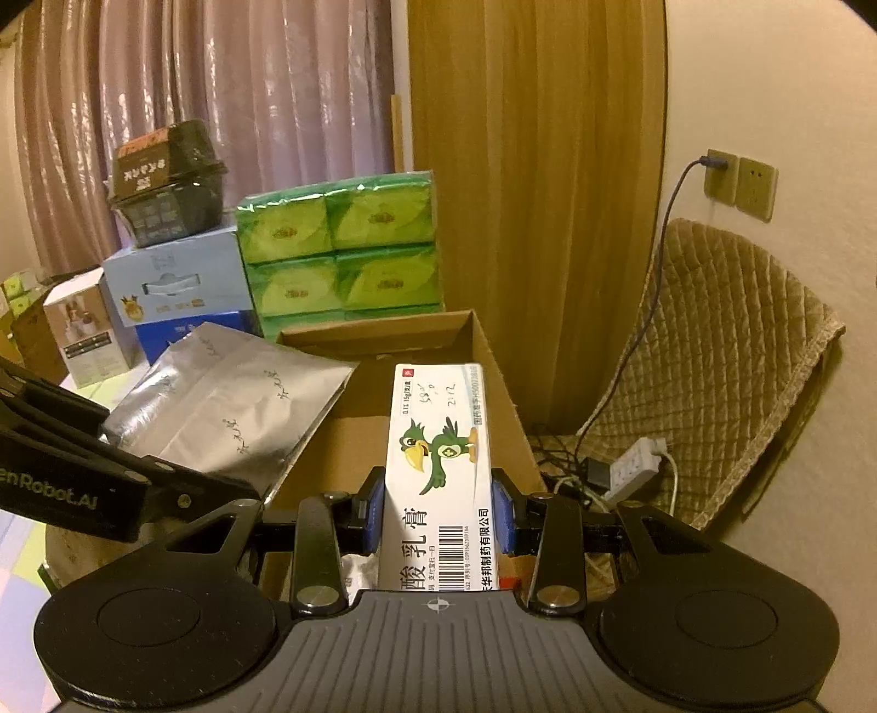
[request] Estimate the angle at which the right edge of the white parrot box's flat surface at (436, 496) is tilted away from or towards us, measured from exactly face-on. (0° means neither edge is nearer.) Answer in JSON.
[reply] {"direction": "towards", "degrees": 2}
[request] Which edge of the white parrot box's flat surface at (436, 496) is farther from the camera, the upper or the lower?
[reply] The upper edge.
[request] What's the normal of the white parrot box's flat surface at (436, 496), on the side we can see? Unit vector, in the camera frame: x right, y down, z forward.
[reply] x=-0.03, y=-0.67, z=-0.74
